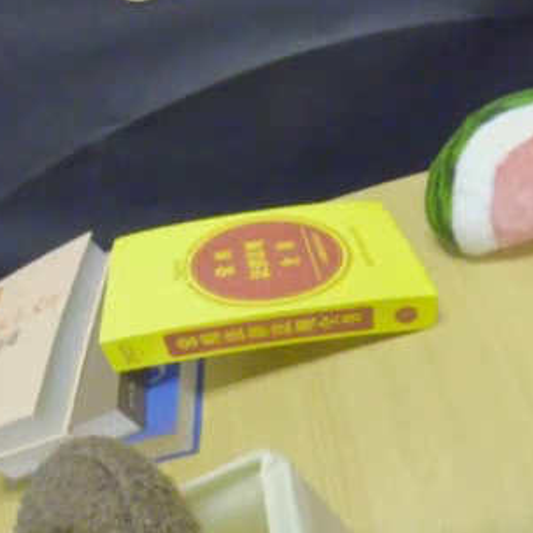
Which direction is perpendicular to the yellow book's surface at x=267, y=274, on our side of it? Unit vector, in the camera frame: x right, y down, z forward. (-0.10, -0.79, -0.60)
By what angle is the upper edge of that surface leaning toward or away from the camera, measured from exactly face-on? away from the camera by 52°
